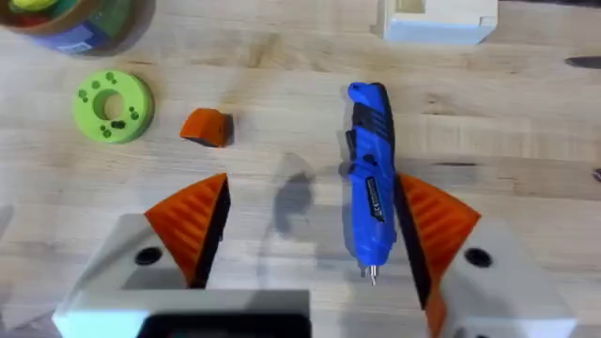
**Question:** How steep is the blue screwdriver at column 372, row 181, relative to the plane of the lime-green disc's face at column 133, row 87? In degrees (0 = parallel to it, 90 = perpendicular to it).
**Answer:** 3 degrees

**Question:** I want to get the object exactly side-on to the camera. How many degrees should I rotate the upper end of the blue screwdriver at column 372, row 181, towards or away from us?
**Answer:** turn it 3 degrees towards us

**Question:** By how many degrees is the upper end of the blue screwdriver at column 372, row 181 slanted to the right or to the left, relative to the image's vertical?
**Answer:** 0 degrees

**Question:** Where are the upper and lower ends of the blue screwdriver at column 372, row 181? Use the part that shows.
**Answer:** column 371, row 82 and column 372, row 284

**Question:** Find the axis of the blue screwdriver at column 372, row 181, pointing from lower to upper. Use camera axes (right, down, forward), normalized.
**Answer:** (0.02, -1.00, 0.09)

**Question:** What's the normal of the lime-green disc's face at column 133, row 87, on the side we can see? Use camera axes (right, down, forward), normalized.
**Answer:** (-0.03, -0.04, -1.00)

